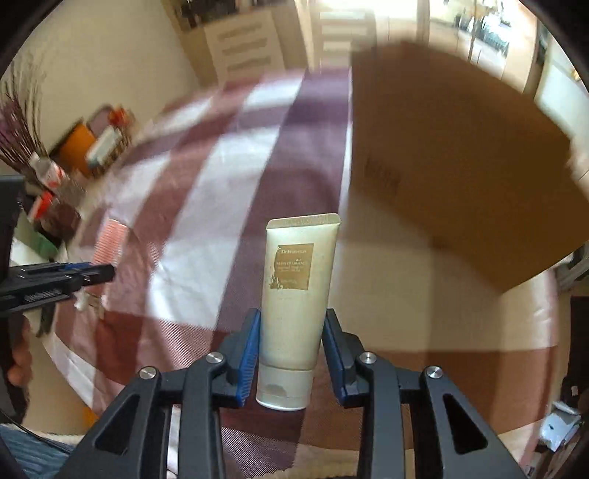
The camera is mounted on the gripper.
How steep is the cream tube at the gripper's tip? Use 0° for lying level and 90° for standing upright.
17°.

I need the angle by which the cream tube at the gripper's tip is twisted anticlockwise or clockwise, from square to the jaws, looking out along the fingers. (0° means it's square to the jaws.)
Clockwise by 7°.

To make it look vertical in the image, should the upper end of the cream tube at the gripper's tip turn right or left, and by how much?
Turn it left by 8°.

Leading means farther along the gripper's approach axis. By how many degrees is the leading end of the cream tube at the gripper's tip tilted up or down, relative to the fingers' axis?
Up by 71°.

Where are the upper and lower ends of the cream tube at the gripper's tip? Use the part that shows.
(306, 209) and (280, 410)

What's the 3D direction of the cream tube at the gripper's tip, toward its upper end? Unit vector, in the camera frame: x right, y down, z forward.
(0.12, -0.98, 0.14)

